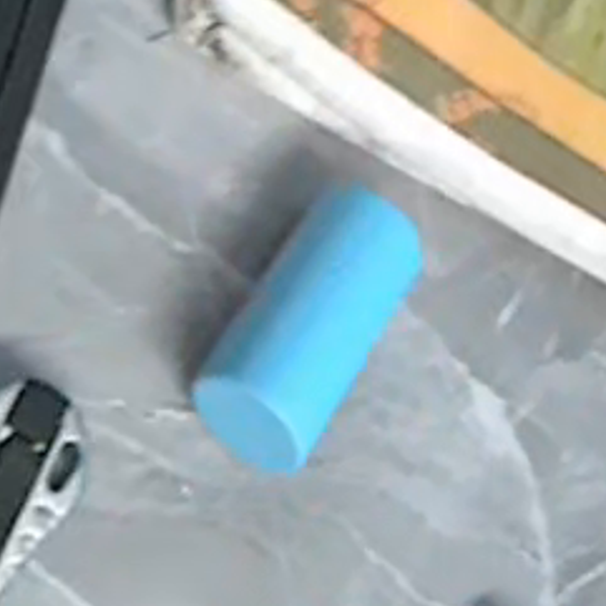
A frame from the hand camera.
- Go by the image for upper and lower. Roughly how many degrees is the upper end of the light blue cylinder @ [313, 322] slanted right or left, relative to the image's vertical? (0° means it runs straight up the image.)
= 32 degrees right
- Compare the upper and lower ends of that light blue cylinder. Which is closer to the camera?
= the lower end
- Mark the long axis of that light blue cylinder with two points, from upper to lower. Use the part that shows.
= [388, 200] and [234, 450]
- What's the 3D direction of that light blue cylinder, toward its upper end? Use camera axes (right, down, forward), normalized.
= [0.49, -0.71, 0.51]
